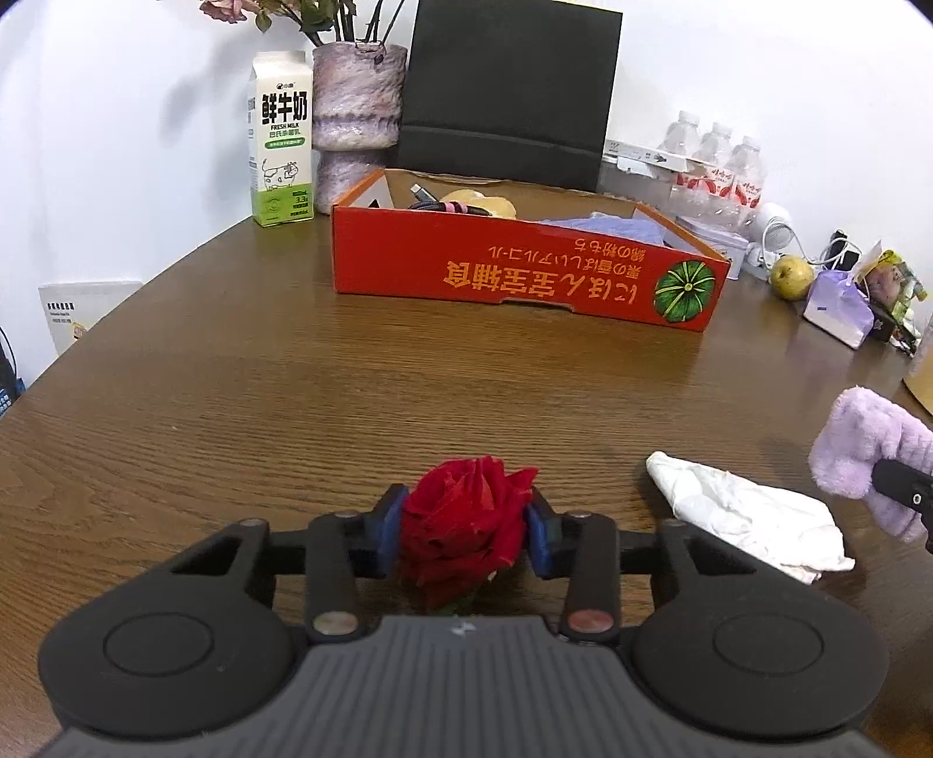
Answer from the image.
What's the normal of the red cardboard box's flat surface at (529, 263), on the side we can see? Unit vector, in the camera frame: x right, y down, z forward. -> x=0.01, y=0.61, z=-0.79
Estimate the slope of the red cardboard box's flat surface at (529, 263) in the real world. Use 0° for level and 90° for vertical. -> 87 degrees
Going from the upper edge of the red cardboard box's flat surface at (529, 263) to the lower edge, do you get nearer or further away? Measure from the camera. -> Further away
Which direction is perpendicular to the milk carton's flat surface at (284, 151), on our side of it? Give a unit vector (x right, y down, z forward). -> x=0.58, y=0.50, z=-0.64
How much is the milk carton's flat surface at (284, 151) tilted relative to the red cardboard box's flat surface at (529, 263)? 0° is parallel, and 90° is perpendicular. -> 35 degrees
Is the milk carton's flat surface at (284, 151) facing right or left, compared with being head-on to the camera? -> Right
